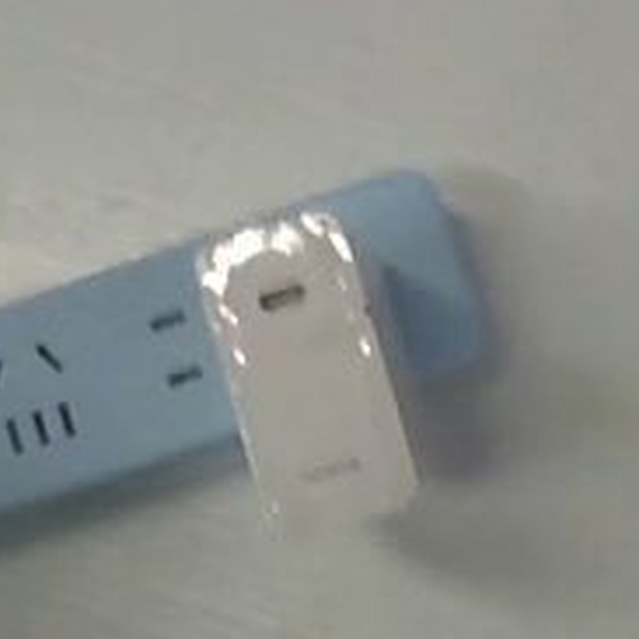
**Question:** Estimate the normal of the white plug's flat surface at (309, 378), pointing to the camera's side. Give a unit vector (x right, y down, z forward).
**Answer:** x=-0.19, y=-0.10, z=-0.98

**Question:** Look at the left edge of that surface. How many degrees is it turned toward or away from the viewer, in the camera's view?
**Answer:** 11 degrees away from the viewer

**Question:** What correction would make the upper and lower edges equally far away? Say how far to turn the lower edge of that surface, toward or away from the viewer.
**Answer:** turn it 4 degrees away from the viewer

